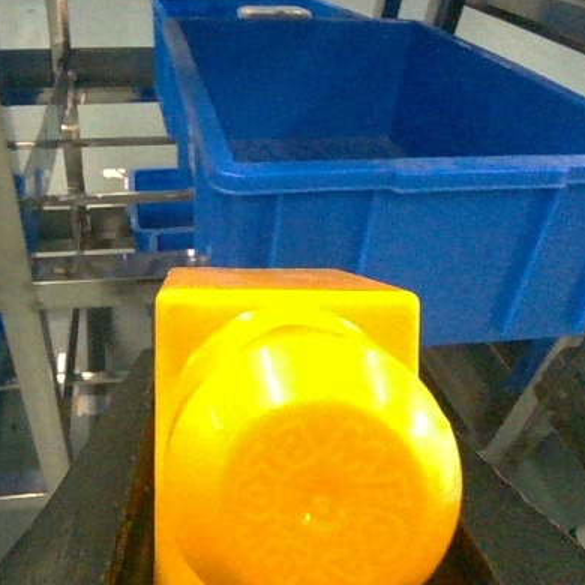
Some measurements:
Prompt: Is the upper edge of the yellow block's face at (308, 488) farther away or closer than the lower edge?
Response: closer

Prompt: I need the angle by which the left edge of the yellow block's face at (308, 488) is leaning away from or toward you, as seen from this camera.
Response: 10° toward

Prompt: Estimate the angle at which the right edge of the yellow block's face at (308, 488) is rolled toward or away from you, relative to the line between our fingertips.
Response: 0°

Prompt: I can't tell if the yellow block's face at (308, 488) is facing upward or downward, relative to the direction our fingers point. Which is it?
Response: up

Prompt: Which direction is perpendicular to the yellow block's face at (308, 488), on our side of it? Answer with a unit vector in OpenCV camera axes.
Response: [0.14, 0.17, -0.98]

